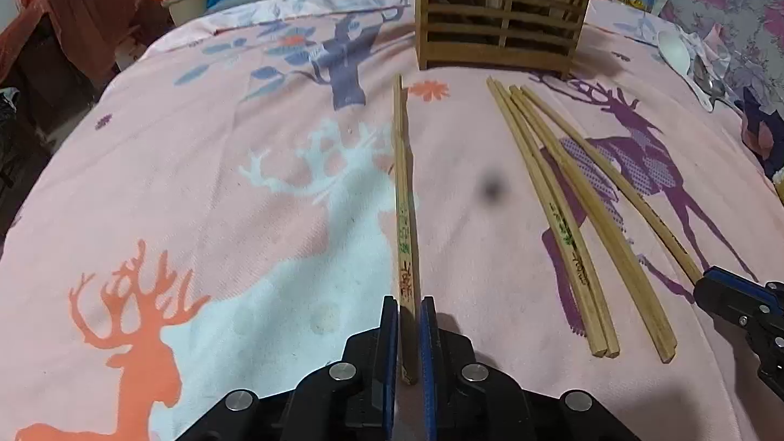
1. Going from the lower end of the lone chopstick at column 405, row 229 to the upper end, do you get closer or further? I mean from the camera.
Further.
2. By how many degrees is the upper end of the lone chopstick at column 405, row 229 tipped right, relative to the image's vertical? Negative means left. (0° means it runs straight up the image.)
-3
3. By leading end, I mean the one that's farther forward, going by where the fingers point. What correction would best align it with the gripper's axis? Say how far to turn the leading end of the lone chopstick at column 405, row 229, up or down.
Turn it down by 38°.
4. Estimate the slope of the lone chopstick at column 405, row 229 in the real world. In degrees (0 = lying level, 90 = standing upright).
0°.
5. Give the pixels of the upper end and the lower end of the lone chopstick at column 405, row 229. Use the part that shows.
column 398, row 74 and column 413, row 384
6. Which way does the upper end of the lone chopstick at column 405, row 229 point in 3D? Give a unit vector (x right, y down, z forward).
[-0.01, -0.80, 0.60]
